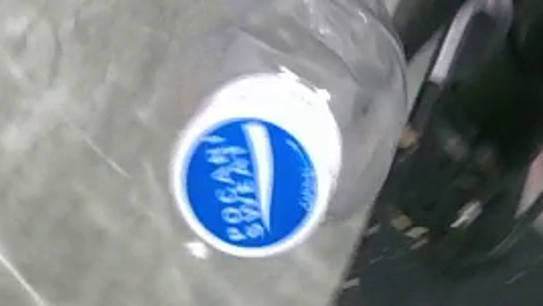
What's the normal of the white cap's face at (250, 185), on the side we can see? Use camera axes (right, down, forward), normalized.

x=-0.13, y=0.25, z=-0.96

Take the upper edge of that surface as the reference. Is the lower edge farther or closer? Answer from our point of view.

farther

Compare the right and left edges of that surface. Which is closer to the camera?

right

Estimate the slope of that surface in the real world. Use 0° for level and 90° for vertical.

58 degrees

